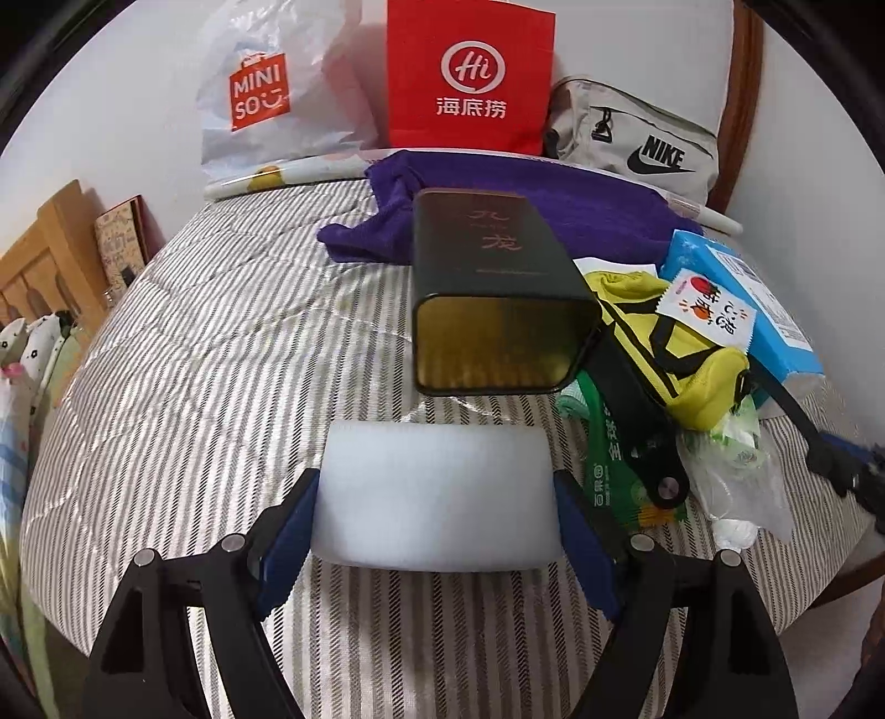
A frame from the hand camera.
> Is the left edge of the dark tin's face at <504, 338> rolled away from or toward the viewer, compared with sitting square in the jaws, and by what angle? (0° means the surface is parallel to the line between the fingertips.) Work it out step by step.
Normal (right, down, forward): [0.06, 0.74, -0.67]
Line between the fingertips: [1.00, 0.01, 0.03]
Result: 3° toward the viewer
